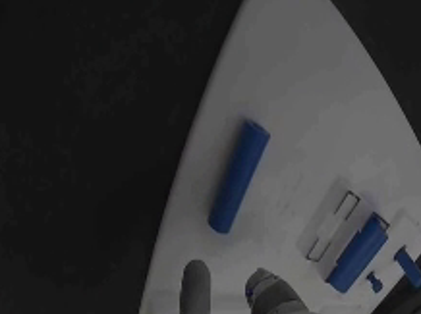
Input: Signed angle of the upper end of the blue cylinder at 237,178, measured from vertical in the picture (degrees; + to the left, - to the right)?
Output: -21
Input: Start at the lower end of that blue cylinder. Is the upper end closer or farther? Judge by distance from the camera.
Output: closer
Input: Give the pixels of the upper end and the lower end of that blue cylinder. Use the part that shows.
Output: 258,125 and 217,231
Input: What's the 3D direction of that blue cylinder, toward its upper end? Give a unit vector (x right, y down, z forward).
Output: x=0.36, y=-0.89, z=-0.29
